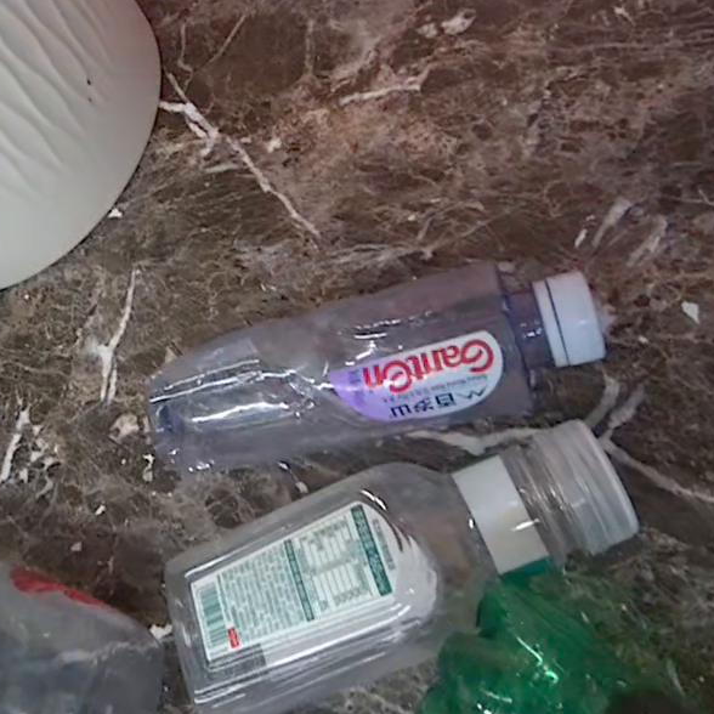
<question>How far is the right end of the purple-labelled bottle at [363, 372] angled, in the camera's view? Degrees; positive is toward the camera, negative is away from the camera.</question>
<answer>14</answer>
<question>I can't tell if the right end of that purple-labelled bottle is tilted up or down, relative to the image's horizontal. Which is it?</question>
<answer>Up.</answer>
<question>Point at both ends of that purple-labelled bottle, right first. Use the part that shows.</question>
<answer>[598, 308] and [150, 431]</answer>
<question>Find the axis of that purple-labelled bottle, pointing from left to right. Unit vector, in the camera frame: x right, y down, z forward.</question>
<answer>(0.94, -0.26, -0.23)</answer>
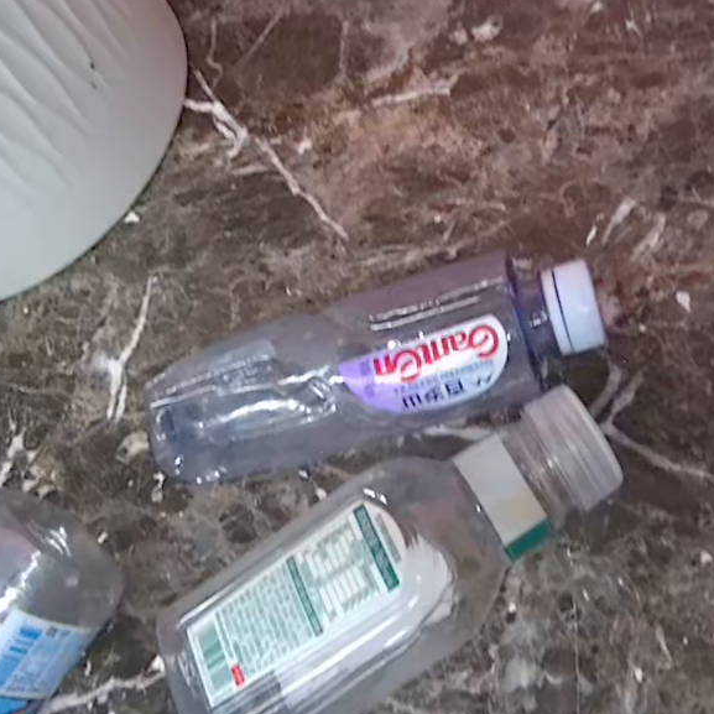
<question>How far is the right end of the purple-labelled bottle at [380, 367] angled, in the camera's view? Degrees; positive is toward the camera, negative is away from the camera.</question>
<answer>18</answer>
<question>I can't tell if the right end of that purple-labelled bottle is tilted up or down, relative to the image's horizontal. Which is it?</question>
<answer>Up.</answer>
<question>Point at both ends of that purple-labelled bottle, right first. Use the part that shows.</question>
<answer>[596, 297] and [150, 443]</answer>
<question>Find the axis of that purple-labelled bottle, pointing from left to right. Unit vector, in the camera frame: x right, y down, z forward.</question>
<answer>(0.91, -0.28, -0.30)</answer>
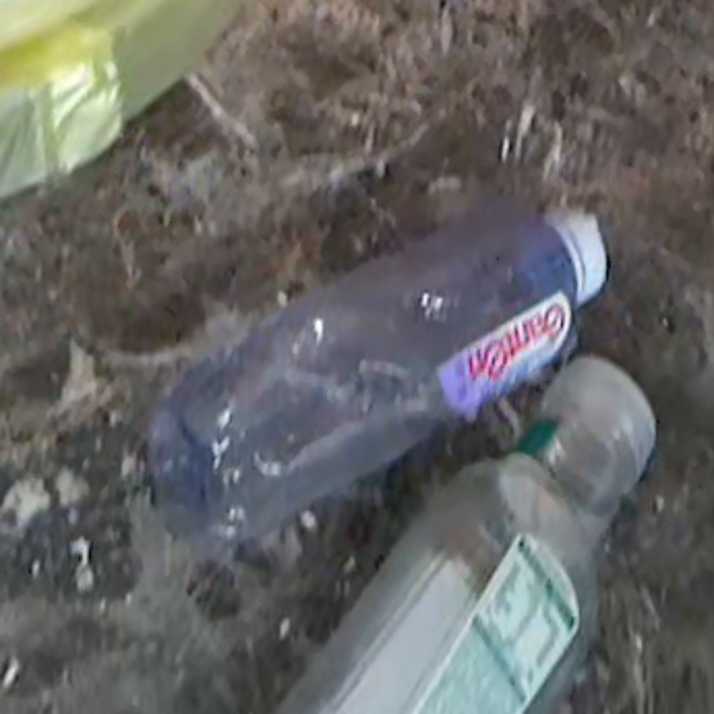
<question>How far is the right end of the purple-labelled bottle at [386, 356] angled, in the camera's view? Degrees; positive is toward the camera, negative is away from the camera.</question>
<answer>-29</answer>
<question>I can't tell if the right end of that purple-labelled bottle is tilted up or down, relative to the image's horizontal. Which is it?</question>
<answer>Up.</answer>
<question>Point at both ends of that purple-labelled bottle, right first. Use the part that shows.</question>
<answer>[597, 228] and [155, 495]</answer>
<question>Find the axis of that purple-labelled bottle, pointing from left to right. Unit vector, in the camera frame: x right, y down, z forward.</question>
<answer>(0.80, -0.38, 0.47)</answer>
